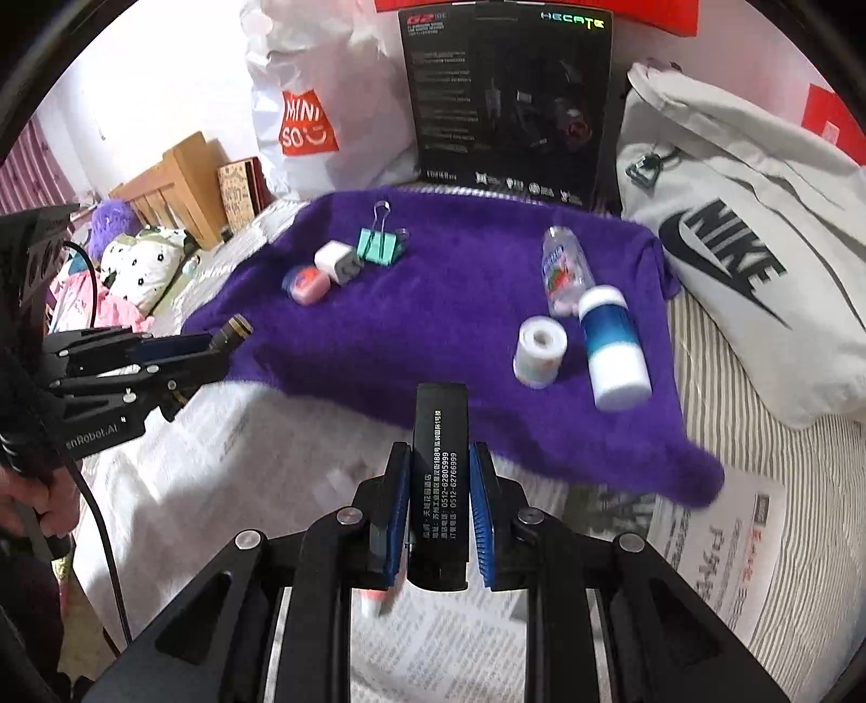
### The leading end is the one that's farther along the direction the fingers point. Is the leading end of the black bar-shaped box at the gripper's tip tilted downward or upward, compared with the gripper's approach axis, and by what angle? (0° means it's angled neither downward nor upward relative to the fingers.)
48° up.

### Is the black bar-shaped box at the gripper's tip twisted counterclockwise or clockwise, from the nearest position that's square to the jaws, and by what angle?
1° CW.

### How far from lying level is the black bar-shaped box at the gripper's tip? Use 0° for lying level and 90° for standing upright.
5°.

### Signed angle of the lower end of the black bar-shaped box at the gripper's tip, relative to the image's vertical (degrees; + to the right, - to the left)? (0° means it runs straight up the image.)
-1

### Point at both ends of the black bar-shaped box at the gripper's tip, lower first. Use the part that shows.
(439,590) and (441,383)

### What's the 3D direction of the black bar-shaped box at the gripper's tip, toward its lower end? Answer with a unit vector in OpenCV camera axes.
x=-0.02, y=0.86, z=-0.50

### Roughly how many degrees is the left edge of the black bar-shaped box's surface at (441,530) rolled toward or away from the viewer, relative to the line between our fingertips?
2° toward.

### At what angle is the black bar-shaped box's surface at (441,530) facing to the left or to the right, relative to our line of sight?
3° right.

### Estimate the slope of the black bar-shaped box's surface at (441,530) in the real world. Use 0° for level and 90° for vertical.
11°.

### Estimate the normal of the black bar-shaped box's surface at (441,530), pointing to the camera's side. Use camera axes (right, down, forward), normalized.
x=0.03, y=-0.47, z=-0.88

